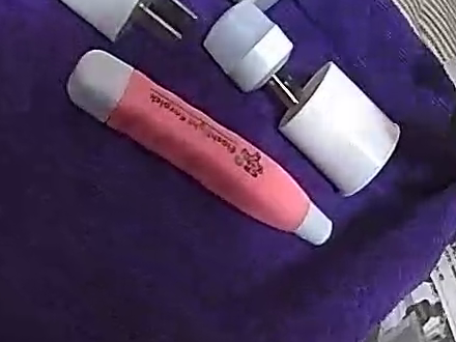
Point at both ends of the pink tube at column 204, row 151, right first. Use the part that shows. column 326, row 241 and column 76, row 68
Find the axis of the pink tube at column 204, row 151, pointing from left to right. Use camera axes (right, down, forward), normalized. (0.80, 0.53, 0.29)
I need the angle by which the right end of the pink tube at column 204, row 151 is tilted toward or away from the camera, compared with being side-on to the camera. away by 15 degrees
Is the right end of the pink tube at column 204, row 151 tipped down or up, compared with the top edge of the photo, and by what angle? down by 35 degrees
